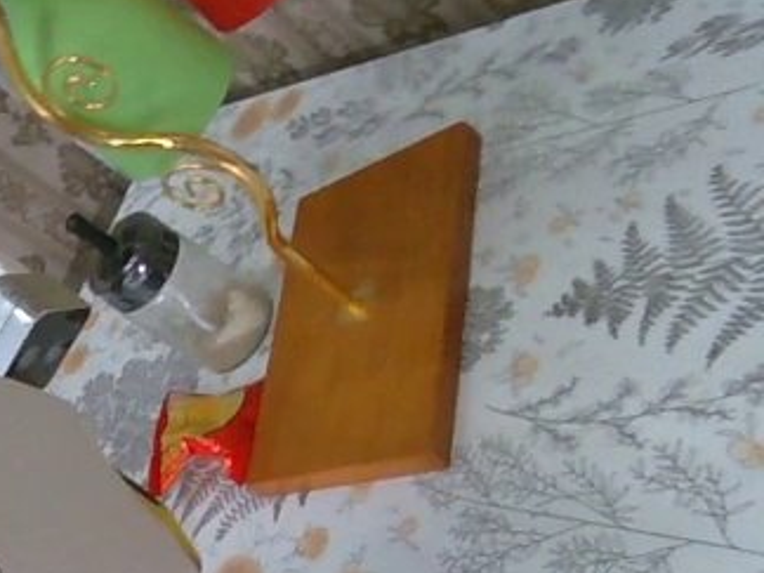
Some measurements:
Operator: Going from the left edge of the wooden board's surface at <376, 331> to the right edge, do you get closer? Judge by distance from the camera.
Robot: yes
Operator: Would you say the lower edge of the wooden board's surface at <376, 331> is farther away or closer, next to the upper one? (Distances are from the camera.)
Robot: closer
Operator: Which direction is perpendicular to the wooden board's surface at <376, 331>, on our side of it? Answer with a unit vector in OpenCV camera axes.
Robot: x=-0.59, y=-0.50, z=-0.64
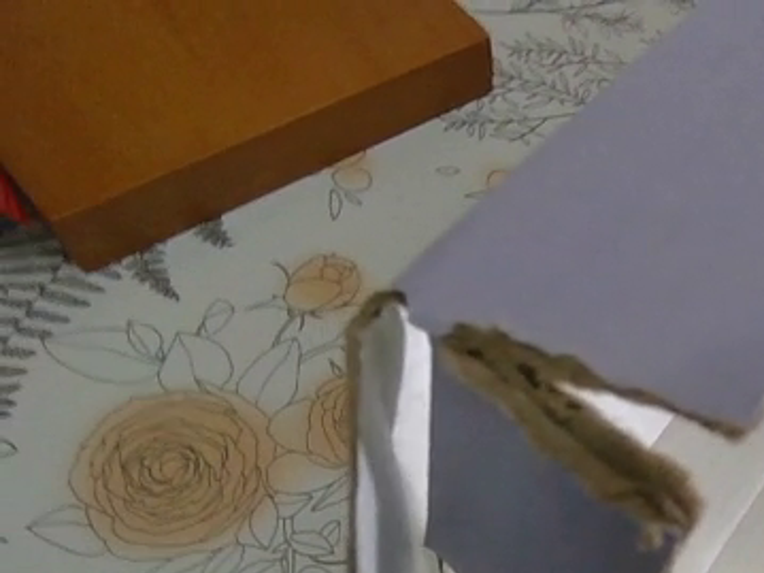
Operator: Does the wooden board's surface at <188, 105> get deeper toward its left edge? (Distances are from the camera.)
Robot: yes
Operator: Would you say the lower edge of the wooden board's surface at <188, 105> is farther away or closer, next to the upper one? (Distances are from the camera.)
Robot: closer
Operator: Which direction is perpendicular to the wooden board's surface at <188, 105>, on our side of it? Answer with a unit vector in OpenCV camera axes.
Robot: x=-0.09, y=-0.61, z=-0.78
